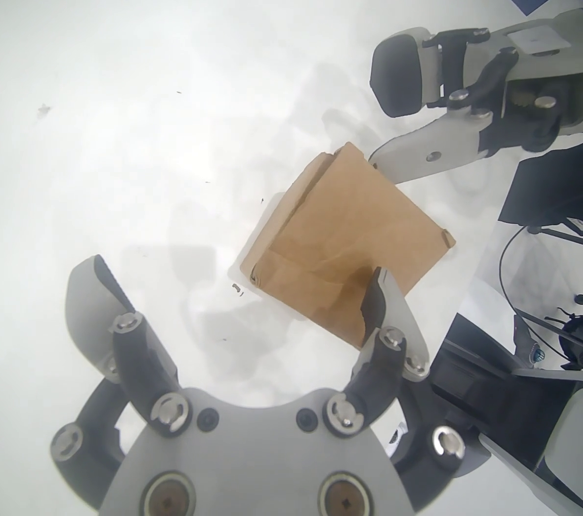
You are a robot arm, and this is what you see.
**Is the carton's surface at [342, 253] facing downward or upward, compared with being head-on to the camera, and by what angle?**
down by 14 deg

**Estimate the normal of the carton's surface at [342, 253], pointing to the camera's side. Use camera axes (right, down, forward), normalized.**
(-0.02, 0.25, -0.97)

